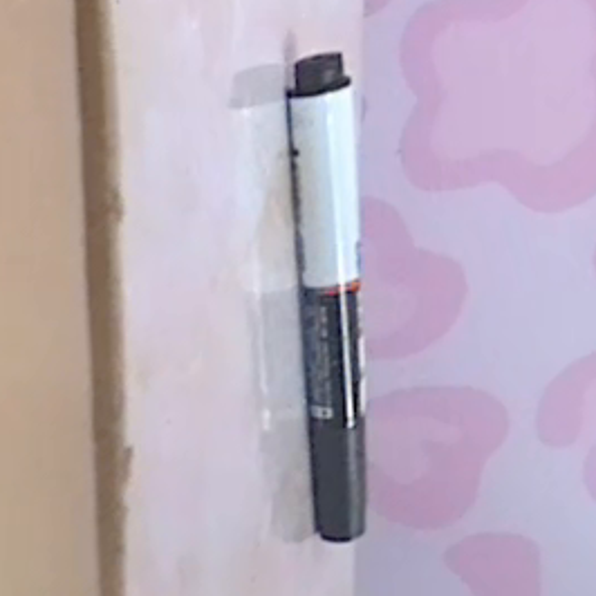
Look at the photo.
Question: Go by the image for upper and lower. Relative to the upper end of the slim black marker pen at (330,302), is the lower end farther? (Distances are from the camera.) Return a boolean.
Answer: True

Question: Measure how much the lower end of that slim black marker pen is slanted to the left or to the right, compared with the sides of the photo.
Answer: 3° right.

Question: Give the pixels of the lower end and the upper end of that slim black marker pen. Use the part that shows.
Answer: (340,541) and (319,54)

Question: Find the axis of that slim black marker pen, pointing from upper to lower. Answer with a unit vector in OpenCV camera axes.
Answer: x=0.09, y=0.96, z=0.28

